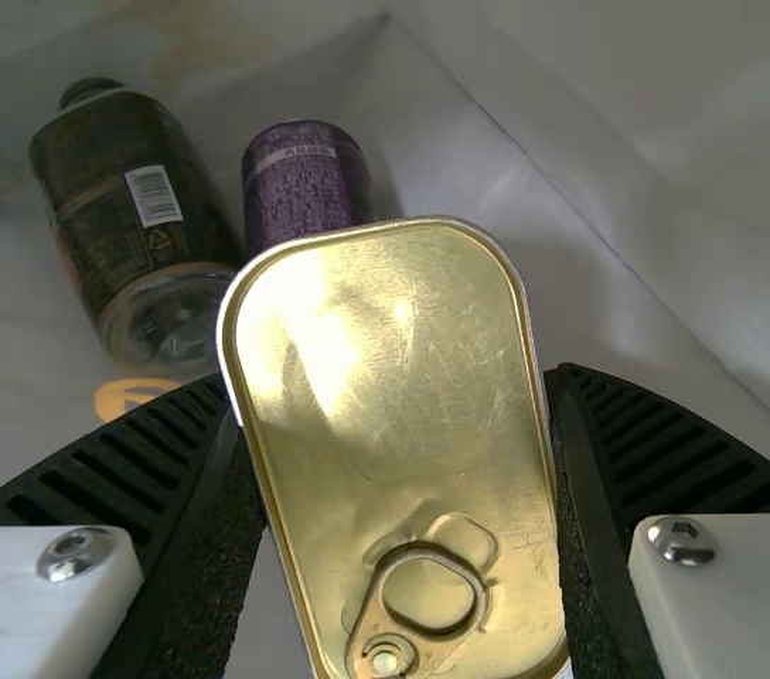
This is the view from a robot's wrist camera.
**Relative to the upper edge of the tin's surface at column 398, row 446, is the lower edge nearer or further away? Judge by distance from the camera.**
Further away.

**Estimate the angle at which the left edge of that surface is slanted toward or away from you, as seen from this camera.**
0 degrees.

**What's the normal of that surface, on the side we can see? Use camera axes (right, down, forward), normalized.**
[-0.03, 0.07, -1.00]

